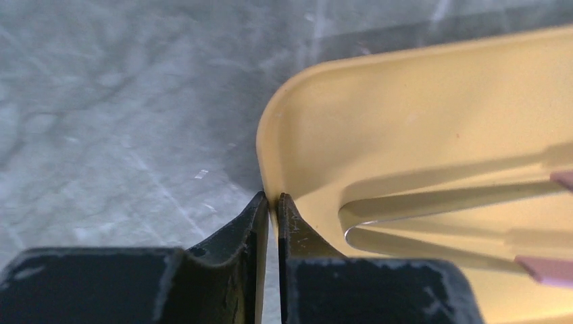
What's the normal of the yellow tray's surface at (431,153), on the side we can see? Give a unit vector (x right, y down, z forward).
(0.05, 0.44, -0.89)

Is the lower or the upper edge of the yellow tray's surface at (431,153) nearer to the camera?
The upper edge.

